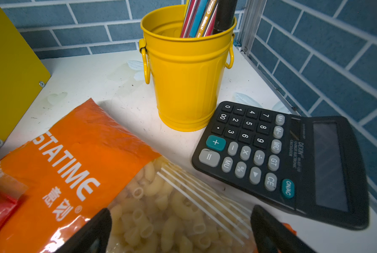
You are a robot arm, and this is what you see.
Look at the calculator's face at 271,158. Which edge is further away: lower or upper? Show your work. Normal (right, down, forward): [-0.06, -0.68, -0.73]
Result: upper
